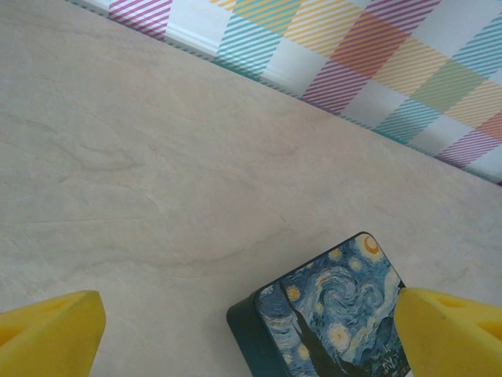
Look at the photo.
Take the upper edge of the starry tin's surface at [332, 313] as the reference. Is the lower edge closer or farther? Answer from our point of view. closer
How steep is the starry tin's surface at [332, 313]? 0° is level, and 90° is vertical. 0°
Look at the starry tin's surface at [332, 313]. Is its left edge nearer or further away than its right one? nearer
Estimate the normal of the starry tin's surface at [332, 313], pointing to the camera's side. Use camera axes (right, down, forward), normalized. x=0.41, y=-0.49, z=-0.77
